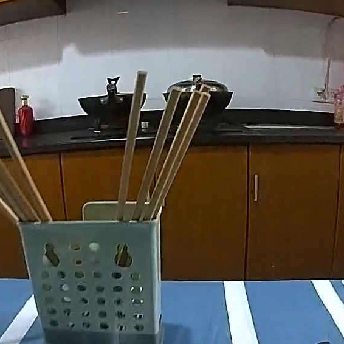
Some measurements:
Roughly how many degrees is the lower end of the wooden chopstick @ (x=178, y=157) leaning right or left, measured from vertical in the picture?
25° left.
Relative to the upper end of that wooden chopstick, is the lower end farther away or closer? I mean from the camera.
Farther away.
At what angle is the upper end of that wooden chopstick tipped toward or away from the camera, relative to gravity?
18° toward the camera.
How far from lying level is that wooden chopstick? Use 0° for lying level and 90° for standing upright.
61°.
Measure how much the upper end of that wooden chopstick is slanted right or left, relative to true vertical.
24° right.
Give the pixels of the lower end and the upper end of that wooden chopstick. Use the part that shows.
(x=148, y=222) and (x=207, y=93)
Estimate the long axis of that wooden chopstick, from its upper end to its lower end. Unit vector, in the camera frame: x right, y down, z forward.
(-0.38, 0.82, 0.43)
